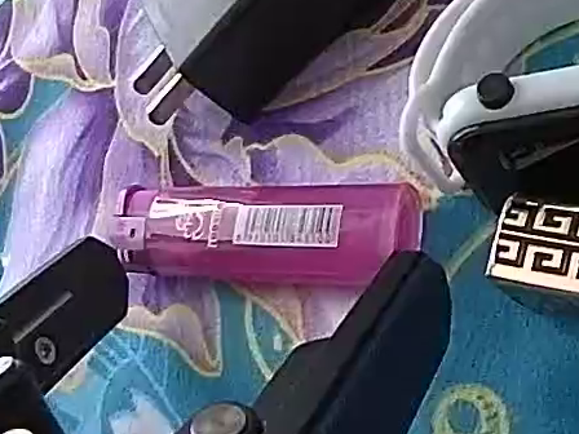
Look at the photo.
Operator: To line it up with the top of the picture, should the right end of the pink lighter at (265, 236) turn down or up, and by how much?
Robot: 0°.
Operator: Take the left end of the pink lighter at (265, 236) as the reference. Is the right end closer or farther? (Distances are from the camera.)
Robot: Closer.
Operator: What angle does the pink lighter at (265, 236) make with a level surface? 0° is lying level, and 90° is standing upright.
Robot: 1°.
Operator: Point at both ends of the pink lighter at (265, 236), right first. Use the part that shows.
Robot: (422, 234) and (111, 232)
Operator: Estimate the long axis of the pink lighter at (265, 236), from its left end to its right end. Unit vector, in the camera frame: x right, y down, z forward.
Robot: (0.81, -0.03, -0.58)
